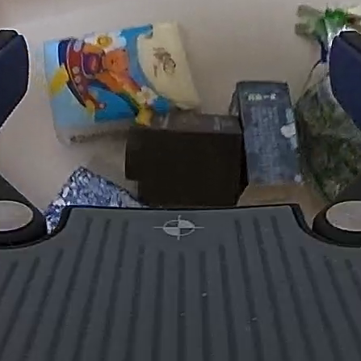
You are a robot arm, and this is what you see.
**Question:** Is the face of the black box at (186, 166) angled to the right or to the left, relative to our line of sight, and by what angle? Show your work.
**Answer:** Normal (right, down, forward): [-0.12, 0.43, -0.89]
Result: 7 deg to the left

